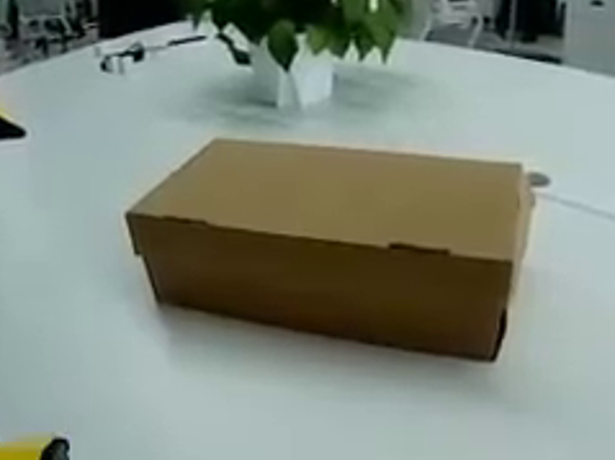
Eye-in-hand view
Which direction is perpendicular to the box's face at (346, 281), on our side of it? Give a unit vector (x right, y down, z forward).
[-0.36, 0.53, -0.77]
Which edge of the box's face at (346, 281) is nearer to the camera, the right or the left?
right
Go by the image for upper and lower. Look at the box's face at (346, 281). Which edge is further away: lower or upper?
lower
